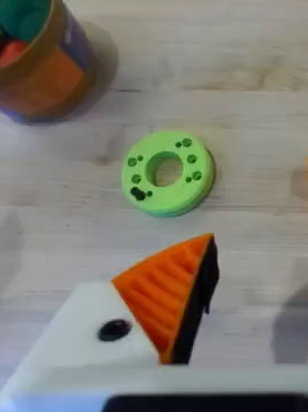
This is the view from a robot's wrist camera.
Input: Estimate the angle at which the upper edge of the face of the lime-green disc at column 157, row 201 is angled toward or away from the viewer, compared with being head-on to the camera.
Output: away by 18 degrees
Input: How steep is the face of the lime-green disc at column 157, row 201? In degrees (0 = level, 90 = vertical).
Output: 0 degrees
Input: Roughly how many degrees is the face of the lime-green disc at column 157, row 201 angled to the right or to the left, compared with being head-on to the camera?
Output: left by 23 degrees
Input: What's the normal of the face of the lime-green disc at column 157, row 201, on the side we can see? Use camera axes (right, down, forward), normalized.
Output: [-0.38, -0.28, -0.88]
